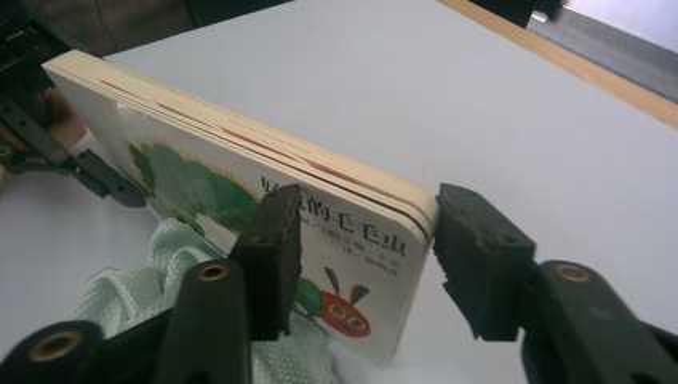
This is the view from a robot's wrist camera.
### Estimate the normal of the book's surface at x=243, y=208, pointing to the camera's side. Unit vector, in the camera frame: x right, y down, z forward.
[-0.52, 0.59, -0.62]

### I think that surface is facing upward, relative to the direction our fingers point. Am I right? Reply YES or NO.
NO

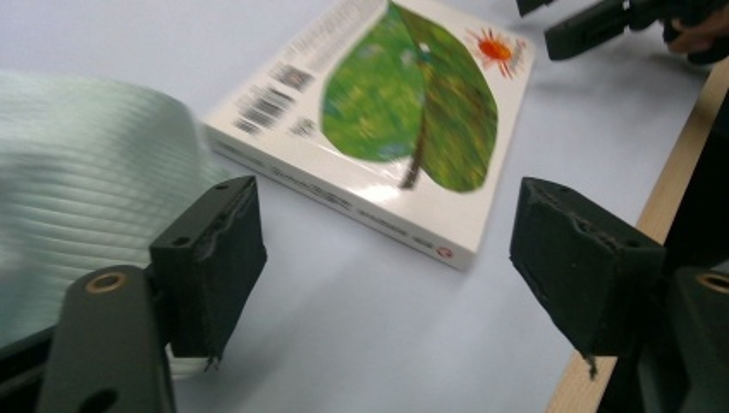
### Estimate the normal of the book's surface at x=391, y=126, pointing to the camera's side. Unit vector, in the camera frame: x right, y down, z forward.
[0.18, -0.54, -0.82]

